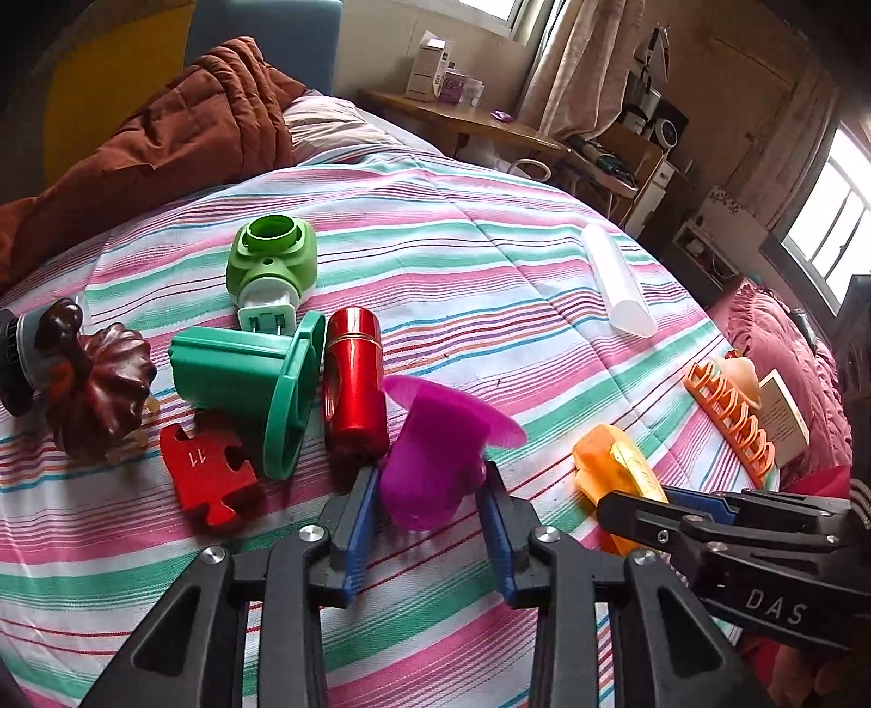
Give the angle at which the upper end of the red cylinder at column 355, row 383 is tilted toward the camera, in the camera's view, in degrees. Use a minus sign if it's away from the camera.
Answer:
-36
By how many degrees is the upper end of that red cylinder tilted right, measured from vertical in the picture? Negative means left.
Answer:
-2
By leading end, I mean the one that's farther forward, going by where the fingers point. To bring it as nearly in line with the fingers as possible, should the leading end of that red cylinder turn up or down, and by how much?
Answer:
turn it down by 41°
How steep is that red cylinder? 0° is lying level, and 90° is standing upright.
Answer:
0°
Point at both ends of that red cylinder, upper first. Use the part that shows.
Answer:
column 354, row 306 and column 359, row 460
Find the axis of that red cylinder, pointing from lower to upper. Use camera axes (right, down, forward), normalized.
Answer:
[-0.16, -0.77, 0.61]
